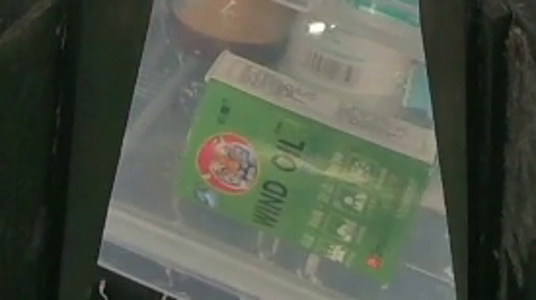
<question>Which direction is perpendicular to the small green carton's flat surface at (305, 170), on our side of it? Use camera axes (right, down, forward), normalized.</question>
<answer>[-0.24, 0.48, -0.84]</answer>
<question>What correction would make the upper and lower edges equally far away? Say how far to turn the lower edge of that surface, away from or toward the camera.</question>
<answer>turn it 31° toward the camera</answer>
